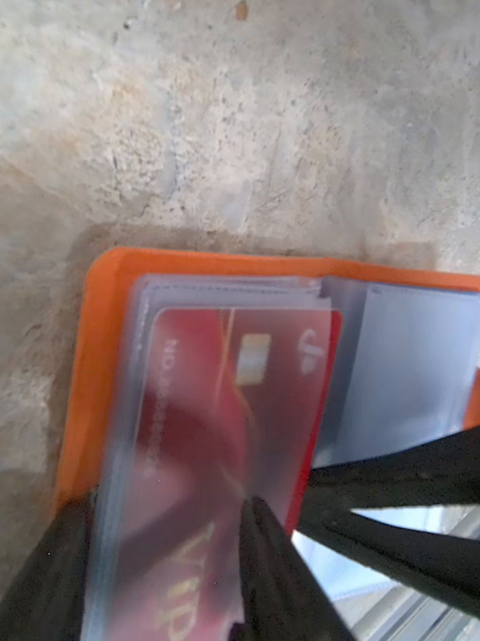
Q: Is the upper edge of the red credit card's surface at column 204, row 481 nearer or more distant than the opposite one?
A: Nearer
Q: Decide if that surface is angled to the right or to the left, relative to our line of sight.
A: To the right
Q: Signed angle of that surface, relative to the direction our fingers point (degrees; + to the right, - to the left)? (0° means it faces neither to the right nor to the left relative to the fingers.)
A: 28
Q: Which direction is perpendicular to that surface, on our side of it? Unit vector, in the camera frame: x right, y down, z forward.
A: x=0.61, y=0.33, z=-0.72
